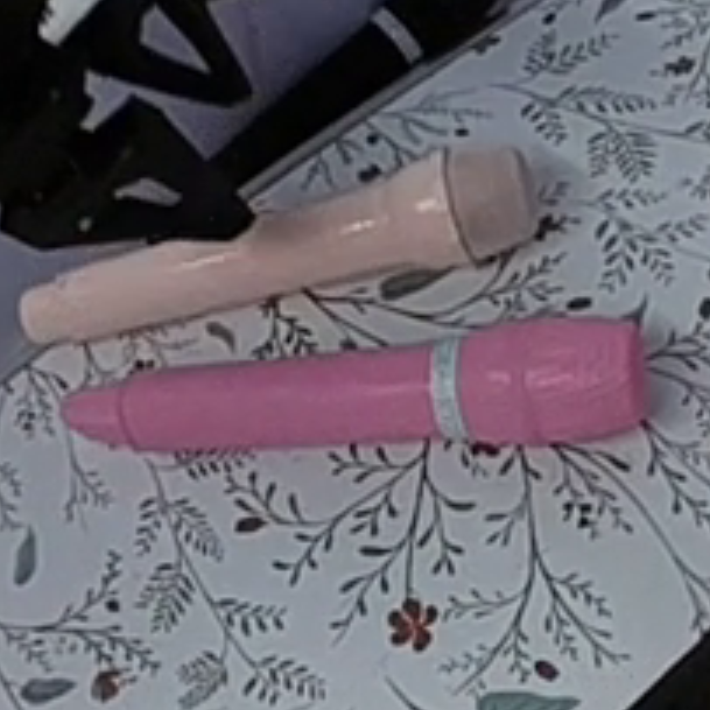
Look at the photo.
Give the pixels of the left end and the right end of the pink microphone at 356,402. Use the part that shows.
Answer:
64,421 and 646,376
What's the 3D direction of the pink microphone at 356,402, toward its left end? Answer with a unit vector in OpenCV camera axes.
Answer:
x=-0.90, y=0.09, z=0.43
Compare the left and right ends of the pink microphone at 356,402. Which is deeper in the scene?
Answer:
The left end.
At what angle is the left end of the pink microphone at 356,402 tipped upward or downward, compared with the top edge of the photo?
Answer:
Downward by 4°.
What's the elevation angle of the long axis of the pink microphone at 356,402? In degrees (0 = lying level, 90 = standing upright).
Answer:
4°.
